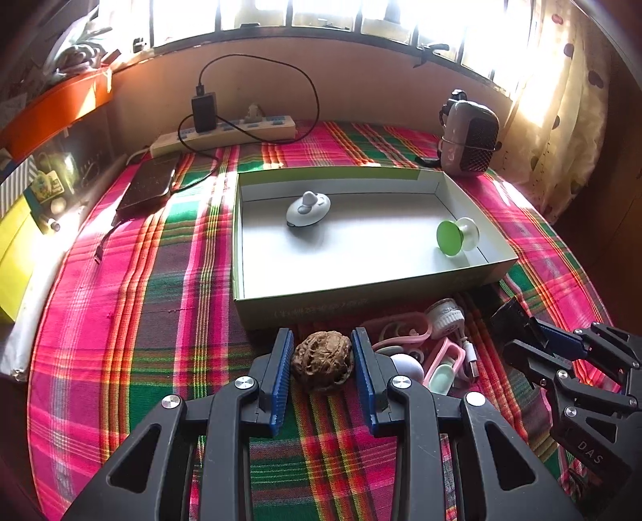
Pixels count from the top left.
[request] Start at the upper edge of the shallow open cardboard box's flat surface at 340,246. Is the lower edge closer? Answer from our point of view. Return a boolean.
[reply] True
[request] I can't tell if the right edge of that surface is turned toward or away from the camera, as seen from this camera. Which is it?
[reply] Away
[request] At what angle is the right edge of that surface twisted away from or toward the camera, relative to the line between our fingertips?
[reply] 4° away
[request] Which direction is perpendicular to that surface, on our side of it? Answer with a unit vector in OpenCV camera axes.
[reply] (0.09, -0.65, -0.76)
